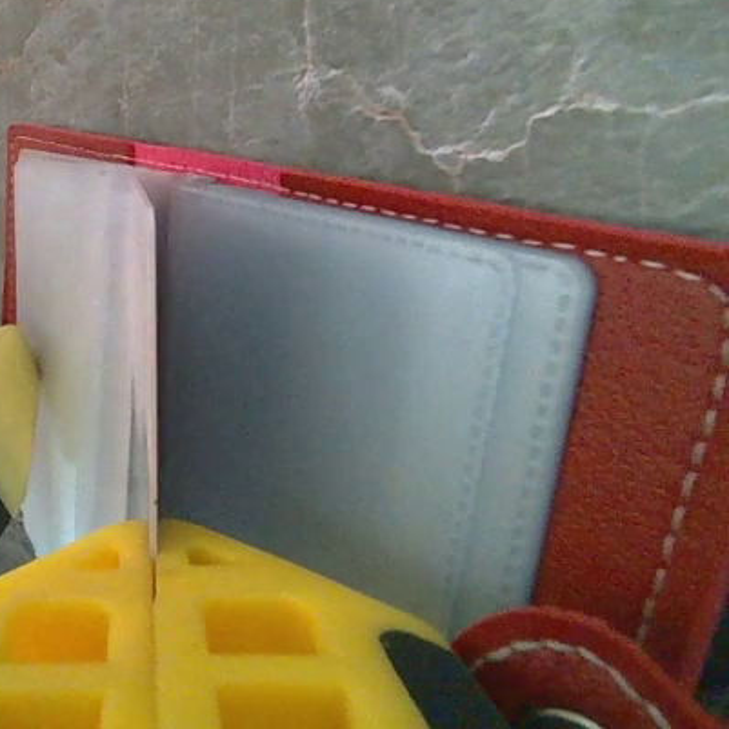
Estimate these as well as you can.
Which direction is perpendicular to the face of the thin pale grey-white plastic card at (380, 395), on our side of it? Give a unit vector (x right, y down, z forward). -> [-0.64, 0.12, -0.76]
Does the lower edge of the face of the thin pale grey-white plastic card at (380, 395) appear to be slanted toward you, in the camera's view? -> no
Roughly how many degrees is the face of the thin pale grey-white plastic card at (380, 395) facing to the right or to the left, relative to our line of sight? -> 39 degrees left
